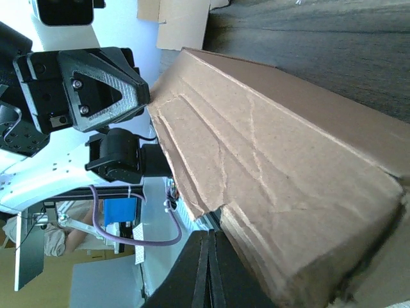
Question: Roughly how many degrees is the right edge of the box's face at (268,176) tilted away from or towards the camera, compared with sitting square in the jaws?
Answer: Towards the camera by 31 deg.

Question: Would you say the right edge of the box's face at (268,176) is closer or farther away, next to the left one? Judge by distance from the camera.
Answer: Closer.

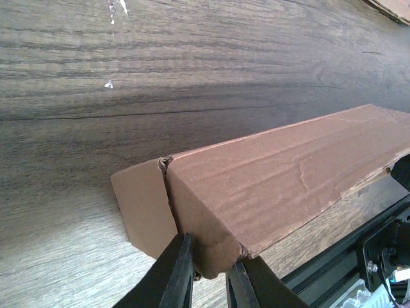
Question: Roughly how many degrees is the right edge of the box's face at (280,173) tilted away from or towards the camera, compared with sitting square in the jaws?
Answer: Away from the camera by 8 deg.

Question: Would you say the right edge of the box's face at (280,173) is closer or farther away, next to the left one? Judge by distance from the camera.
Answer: Farther away.

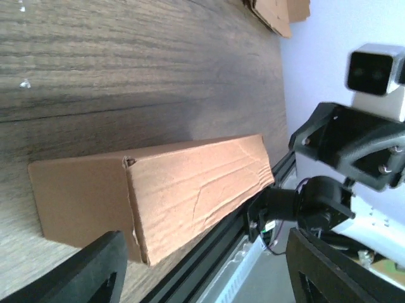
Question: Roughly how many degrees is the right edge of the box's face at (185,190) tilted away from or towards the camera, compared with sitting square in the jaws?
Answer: Away from the camera by 56 deg.

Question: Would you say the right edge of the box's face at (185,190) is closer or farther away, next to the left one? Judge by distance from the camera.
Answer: Farther away.

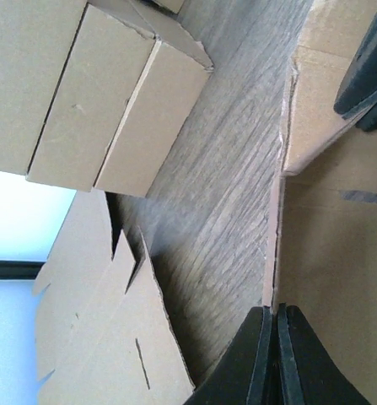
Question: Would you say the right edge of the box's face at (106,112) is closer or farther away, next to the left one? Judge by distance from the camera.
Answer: Farther away.

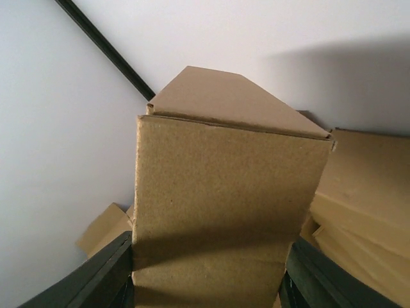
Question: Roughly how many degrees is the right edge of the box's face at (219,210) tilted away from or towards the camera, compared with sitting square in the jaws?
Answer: Away from the camera by 2 deg.

